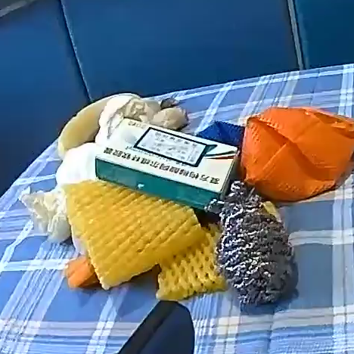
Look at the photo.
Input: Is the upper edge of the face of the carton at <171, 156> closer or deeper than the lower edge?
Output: deeper
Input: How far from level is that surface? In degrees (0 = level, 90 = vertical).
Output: 25°
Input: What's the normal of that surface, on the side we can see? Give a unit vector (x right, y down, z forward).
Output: (0.05, -0.75, -0.66)
